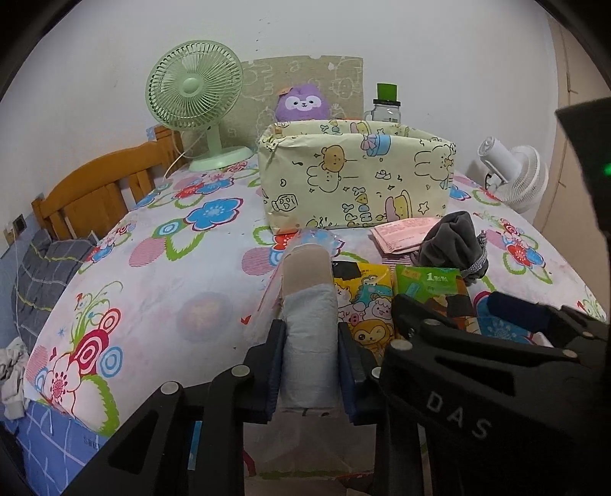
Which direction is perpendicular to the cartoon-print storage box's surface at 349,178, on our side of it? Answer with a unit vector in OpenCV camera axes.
[0.10, 0.61, -0.78]
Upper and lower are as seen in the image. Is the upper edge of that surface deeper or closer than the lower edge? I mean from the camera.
Closer
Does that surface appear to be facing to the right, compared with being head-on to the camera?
Yes
